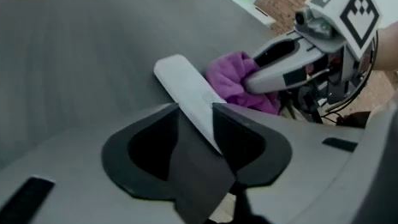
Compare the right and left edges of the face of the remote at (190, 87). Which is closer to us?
Left.

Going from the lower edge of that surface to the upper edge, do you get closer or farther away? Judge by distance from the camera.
Farther away.

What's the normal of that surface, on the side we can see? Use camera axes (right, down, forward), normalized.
[0.32, -0.31, -0.90]

